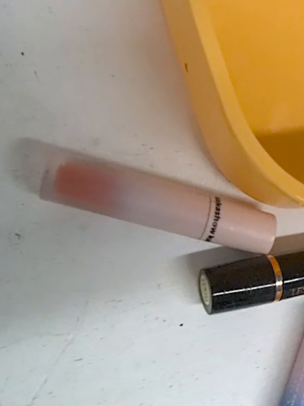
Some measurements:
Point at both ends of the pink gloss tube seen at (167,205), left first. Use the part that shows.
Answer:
(44,169) and (274,236)
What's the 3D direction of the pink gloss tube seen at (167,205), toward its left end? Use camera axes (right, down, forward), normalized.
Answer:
[-0.96, -0.26, -0.07]
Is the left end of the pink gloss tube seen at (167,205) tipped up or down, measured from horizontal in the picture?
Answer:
up
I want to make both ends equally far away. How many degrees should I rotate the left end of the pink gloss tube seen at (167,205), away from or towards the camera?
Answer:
turn it 6 deg away from the camera
